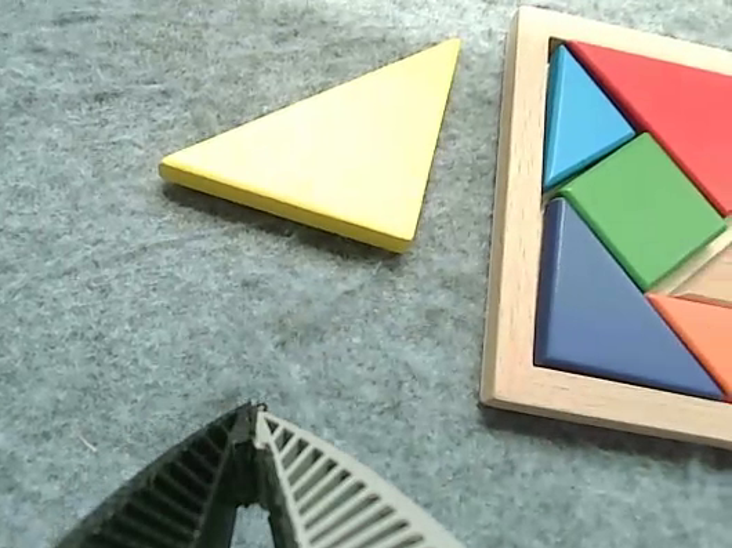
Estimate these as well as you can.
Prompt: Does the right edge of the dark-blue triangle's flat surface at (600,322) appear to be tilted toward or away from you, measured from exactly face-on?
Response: away

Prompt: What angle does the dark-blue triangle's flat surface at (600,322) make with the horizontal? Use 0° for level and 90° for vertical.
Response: 0 degrees

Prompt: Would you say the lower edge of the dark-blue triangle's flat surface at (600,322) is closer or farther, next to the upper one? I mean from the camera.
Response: closer

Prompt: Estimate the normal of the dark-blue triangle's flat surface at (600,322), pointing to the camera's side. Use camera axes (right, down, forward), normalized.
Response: [0.21, -0.36, -0.91]

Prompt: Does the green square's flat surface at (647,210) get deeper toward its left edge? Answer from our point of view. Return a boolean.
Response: false

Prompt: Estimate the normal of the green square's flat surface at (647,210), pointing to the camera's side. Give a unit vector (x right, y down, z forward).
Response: [0.20, -0.37, -0.91]

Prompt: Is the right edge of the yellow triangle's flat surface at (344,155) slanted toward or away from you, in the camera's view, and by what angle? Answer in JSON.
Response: {"direction": "away", "degrees": 13}

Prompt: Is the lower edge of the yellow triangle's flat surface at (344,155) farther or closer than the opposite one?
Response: closer

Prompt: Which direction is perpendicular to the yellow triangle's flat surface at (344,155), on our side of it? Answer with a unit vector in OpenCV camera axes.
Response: [0.22, -0.37, -0.90]

